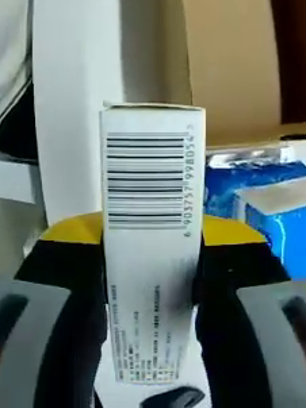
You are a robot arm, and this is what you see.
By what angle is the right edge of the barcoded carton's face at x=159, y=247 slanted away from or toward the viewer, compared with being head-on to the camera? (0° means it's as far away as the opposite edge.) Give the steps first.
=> Normal (right, down, forward): [0.04, 0.31, -0.95]
Result: 4° away
